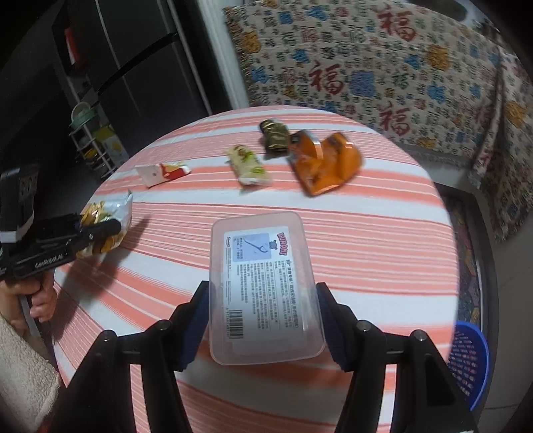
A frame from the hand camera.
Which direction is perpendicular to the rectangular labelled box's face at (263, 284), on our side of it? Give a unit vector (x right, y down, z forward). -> x=-0.07, y=-0.58, z=-0.81
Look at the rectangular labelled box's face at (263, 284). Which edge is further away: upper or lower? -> Upper
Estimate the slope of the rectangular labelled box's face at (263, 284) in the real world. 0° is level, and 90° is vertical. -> 8°
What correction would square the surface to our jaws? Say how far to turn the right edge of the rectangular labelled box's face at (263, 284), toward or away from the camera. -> Turn it away from the camera by 5°
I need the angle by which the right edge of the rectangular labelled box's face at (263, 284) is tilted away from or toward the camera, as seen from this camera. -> Toward by 5°
